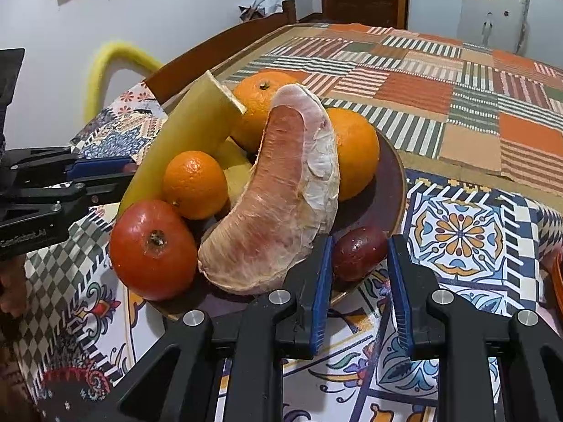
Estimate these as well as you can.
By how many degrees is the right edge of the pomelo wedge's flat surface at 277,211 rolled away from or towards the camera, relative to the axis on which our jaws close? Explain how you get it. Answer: Normal (right, down, forward): [-0.40, -0.06, -0.91]
Line between the fingertips: [0.97, 0.02, -0.26]
Result: 9° towards the camera
